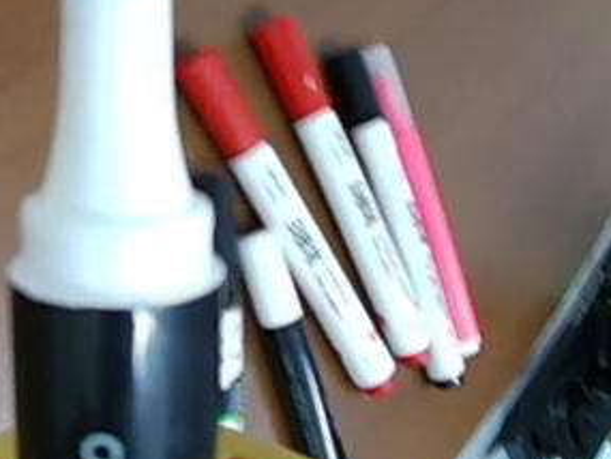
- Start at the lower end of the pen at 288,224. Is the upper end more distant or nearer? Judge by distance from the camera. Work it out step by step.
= Ends: upper 188,52; lower 386,393
Axis, lower to upper (right, down, forward): x=-0.48, y=-0.82, z=-0.30
Result: nearer
